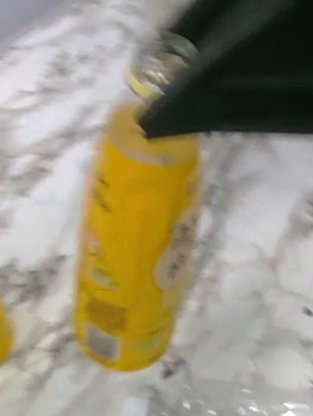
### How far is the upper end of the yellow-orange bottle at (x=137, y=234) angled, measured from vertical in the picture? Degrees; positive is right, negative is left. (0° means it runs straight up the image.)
7

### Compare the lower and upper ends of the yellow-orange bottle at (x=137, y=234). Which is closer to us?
The upper end.

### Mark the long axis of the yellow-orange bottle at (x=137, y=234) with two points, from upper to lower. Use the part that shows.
(x=152, y=102) and (x=120, y=370)

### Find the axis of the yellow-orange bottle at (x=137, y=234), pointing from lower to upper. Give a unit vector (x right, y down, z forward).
(0.11, -0.78, -0.62)

